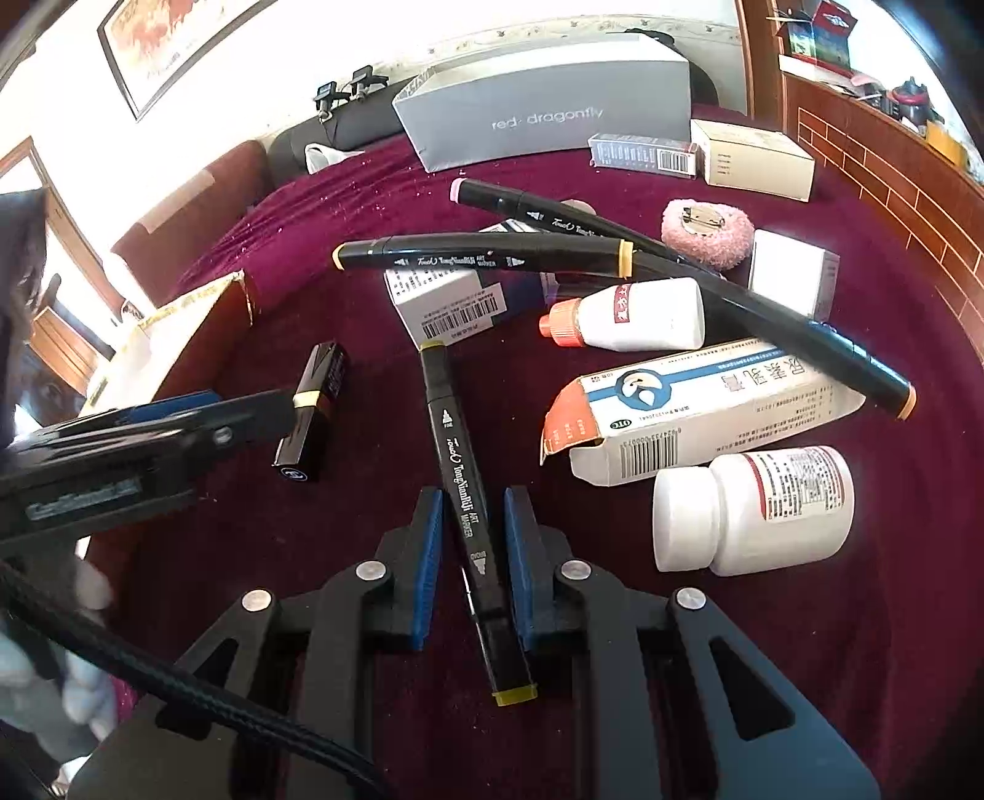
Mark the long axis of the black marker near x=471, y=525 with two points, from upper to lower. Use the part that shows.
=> x=429, y=343 and x=517, y=703
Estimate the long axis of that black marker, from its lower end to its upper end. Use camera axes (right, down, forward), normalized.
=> [-0.25, -0.74, 0.62]
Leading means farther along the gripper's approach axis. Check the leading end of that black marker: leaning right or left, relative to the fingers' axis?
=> left
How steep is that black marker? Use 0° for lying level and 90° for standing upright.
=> 0 deg
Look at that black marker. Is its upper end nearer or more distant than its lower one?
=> more distant
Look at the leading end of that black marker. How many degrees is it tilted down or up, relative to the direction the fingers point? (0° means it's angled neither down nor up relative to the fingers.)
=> up by 36 deg
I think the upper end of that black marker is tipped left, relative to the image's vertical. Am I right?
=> yes
